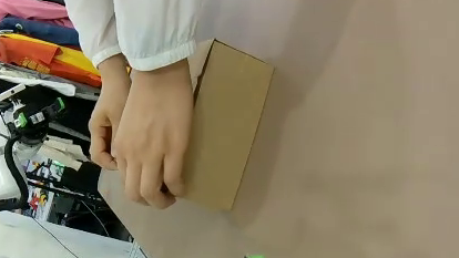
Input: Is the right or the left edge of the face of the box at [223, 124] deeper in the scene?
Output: Right.
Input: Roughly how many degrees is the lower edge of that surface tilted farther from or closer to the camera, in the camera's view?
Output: 4 degrees farther.
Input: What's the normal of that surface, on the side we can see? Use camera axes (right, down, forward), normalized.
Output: (0.46, 0.07, -0.88)
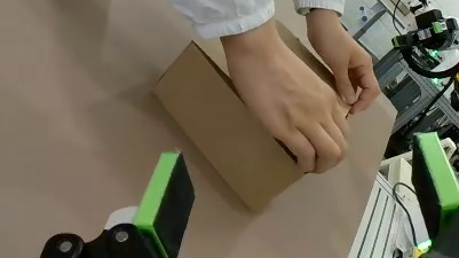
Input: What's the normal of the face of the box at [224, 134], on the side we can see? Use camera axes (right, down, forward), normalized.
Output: (-0.45, 0.34, -0.83)
